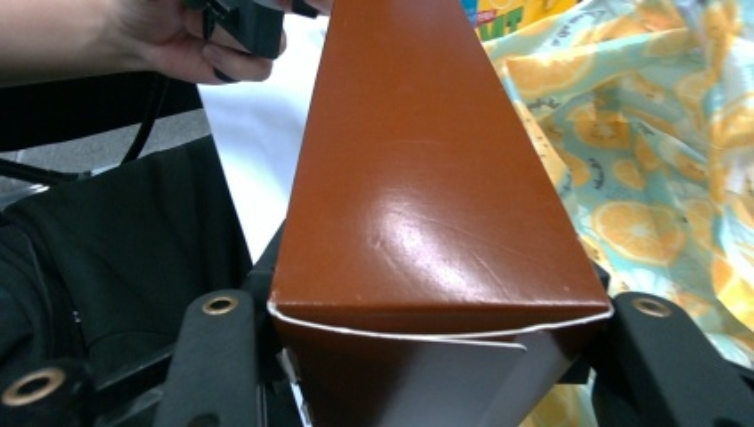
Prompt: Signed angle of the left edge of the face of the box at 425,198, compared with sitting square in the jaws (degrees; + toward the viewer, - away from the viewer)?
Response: 1

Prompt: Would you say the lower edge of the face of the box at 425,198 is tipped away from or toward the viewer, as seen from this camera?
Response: toward the viewer

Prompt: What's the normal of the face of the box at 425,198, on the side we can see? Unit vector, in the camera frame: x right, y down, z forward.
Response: x=0.03, y=-0.68, z=-0.73

